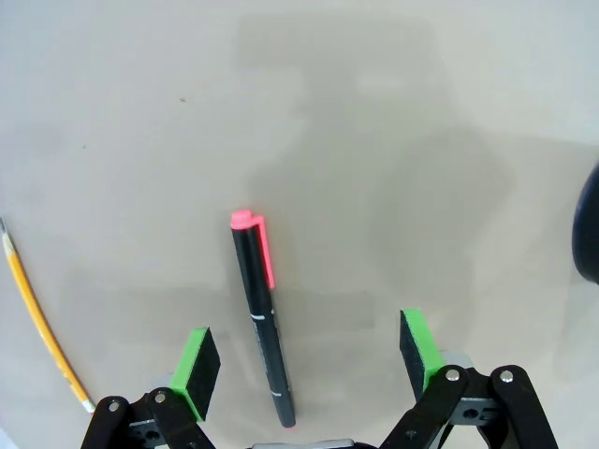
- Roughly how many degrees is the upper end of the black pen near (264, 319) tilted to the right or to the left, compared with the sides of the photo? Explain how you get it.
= Ends: upper (246, 209); lower (287, 427)
Result: 11 degrees to the left
